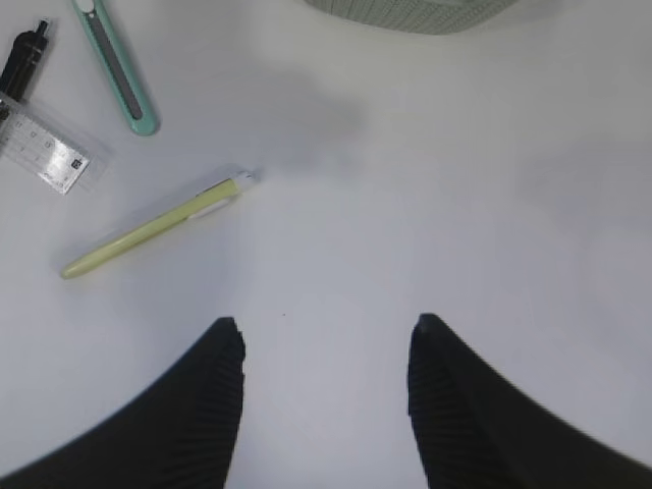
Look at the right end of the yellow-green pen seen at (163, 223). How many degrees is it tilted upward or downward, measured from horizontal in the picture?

28 degrees up

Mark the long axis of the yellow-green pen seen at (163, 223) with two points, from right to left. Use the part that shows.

(254, 176) and (61, 276)

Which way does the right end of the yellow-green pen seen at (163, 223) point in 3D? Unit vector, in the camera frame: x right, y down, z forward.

[0.88, -0.48, 0.05]

